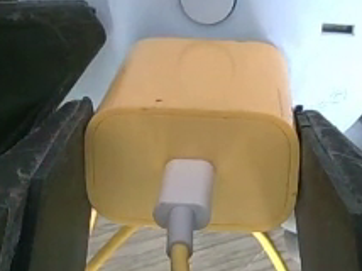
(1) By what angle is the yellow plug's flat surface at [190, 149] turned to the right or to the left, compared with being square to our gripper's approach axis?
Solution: left by 2°
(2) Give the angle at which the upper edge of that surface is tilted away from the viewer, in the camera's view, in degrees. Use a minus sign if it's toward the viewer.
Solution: -23
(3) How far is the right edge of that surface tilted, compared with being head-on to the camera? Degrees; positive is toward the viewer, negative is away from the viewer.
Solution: 4
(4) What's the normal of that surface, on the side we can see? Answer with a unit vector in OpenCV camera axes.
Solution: [-0.07, 0.38, -0.92]
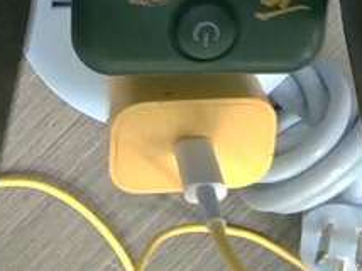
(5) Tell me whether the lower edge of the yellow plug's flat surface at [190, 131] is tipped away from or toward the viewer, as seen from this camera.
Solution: away
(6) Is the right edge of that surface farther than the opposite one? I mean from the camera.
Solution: yes
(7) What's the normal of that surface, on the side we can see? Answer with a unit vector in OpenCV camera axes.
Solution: [0.14, 0.59, -0.79]
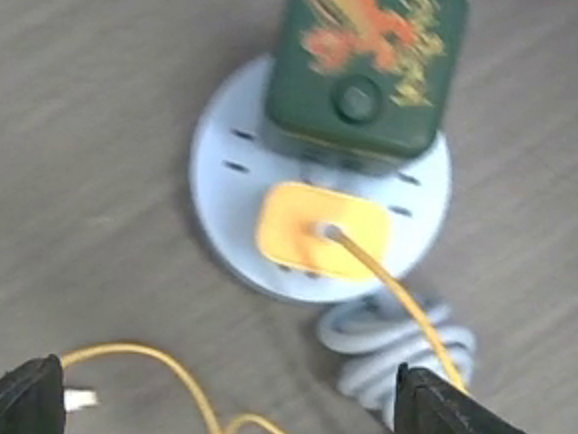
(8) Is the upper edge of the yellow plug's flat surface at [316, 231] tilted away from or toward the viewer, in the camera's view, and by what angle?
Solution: toward by 1°
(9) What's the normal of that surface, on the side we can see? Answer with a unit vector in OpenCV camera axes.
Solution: [0.07, 0.00, -1.00]
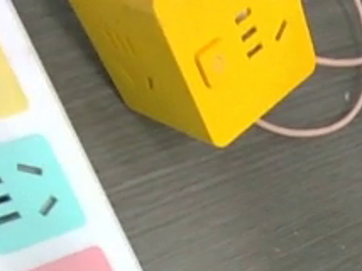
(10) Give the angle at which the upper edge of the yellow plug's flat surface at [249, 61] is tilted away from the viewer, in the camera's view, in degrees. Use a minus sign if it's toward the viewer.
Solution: -12
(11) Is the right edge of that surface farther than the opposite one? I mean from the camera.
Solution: yes
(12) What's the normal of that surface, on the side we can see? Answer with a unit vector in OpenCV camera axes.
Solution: [0.60, 0.20, -0.78]
